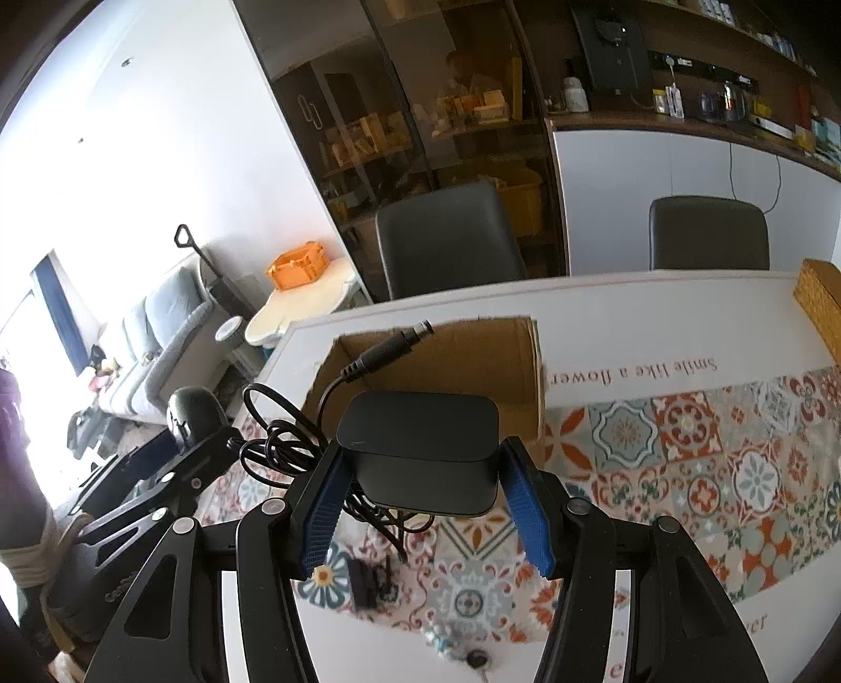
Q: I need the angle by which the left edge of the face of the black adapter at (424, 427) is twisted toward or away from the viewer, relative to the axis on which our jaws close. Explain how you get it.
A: Normal (right, down, forward): (-0.14, -0.69, -0.71)
Line between the fingertips: (1.00, 0.00, -0.01)
Result: 8 deg away
